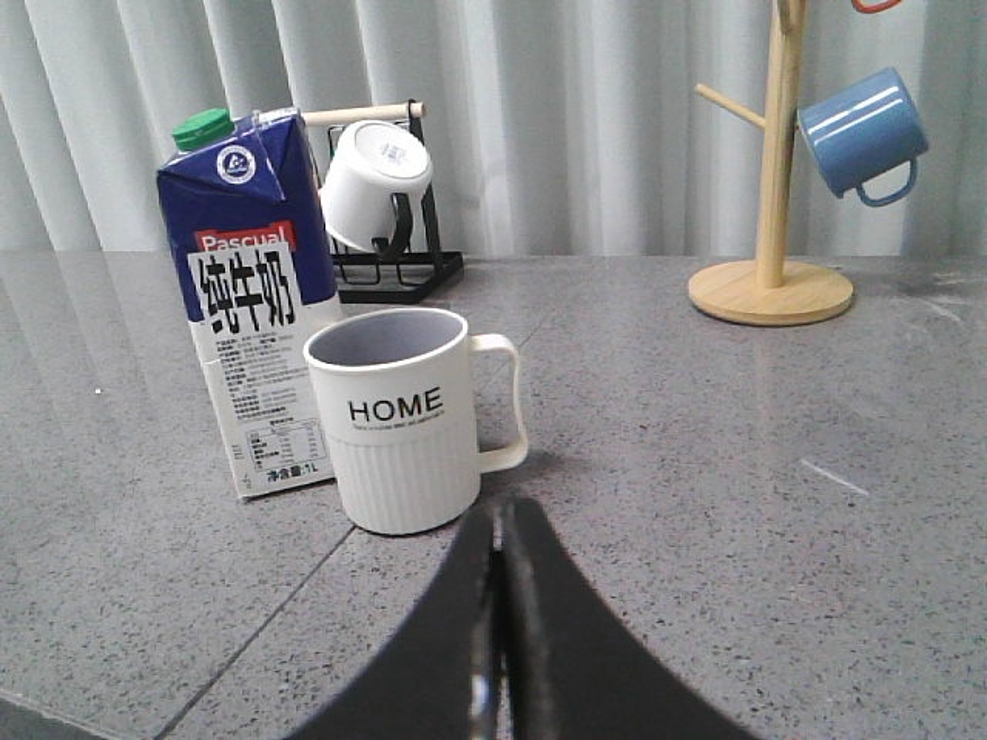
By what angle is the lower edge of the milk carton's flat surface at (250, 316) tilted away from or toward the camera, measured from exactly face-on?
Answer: Away from the camera by 18 degrees
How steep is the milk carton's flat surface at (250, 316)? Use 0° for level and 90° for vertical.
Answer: 89 degrees
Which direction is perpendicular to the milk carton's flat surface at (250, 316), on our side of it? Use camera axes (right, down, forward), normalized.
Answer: (0.24, 0.37, -0.90)
